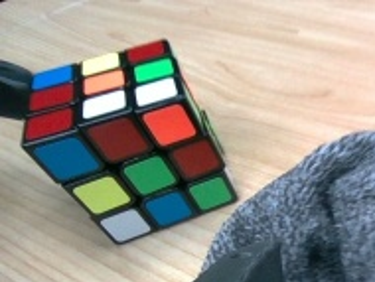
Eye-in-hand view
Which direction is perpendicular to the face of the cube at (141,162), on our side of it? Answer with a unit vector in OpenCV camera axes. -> (0.10, 0.51, -0.86)
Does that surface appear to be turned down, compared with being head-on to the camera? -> yes
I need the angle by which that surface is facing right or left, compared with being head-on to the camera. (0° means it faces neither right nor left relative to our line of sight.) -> 3 deg right
